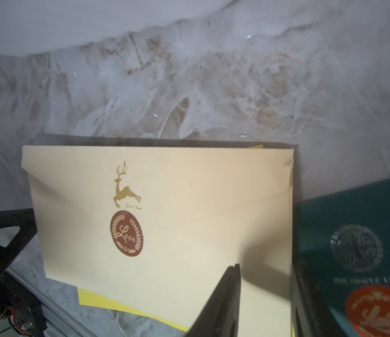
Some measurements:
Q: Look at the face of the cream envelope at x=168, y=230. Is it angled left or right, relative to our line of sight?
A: Left.
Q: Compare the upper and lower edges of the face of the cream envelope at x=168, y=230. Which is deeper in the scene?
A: Lower.
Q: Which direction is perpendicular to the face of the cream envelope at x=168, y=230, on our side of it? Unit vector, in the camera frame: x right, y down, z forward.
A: (-0.65, 0.20, -0.74)
